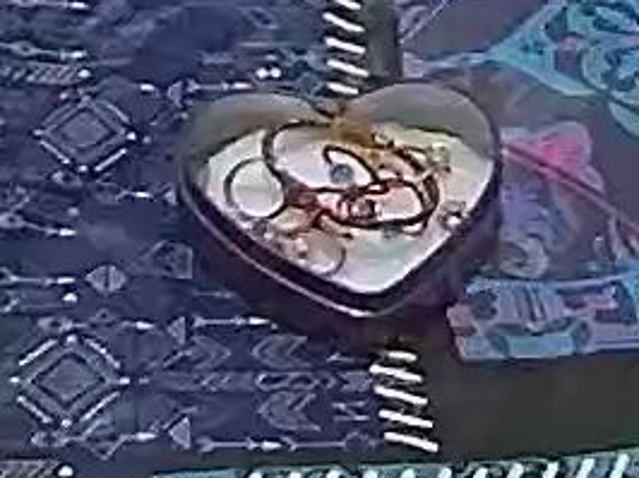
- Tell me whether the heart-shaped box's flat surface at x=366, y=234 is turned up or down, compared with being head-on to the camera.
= Up.
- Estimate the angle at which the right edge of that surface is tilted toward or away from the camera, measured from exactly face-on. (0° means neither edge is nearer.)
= Away by 4 deg.
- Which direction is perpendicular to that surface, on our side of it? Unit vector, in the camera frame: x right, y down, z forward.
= [0.04, -0.75, -0.66]
